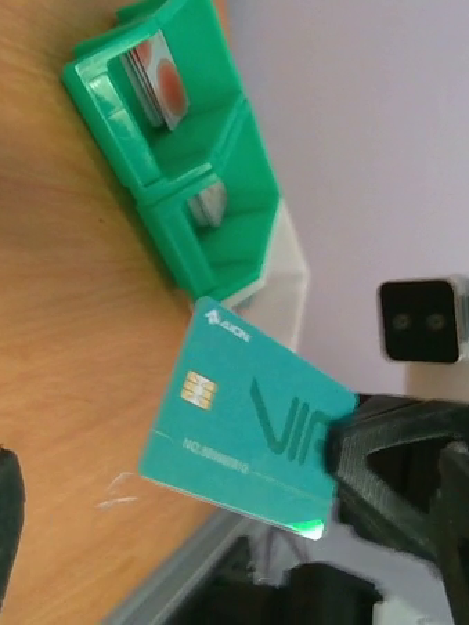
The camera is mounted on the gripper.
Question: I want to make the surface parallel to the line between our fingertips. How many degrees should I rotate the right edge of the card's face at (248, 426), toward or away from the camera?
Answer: Turn it 39° toward the camera.

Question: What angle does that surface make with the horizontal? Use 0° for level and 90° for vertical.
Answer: 27°.

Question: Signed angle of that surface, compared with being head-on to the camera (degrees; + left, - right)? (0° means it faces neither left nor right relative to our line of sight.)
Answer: -42

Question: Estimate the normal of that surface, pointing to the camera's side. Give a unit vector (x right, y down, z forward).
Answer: [0.64, -0.06, -0.76]

